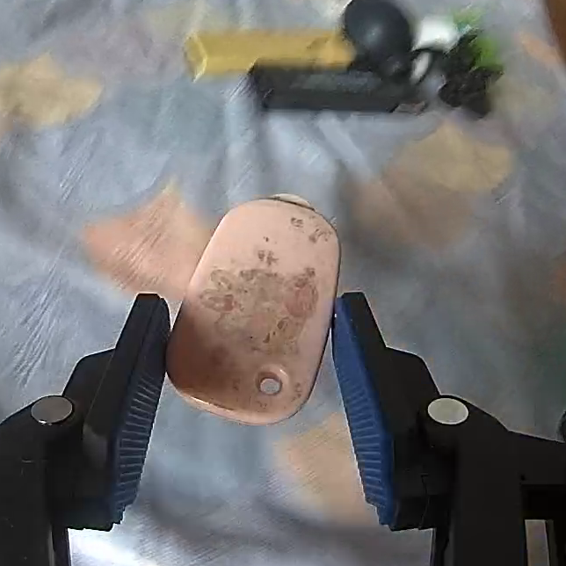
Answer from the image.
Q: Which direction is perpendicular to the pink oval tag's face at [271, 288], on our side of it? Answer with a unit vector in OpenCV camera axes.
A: (0.05, -0.57, -0.82)
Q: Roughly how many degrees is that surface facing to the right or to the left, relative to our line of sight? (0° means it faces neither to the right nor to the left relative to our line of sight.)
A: To the right by 2°
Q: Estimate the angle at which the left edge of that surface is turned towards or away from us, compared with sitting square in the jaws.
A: Away from us by 1°
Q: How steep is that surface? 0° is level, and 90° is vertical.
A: 14°
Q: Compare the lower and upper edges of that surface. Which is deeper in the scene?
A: The upper edge
